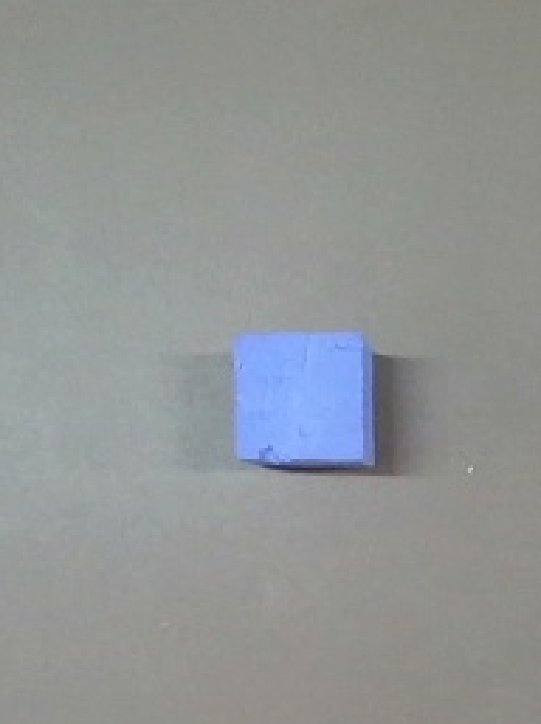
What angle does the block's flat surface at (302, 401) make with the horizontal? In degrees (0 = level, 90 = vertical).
0°
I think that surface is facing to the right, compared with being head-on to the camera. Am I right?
no
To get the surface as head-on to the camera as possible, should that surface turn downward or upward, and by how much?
turn it downward by 6°
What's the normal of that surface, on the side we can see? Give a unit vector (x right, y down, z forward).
[-0.18, -0.14, -0.97]
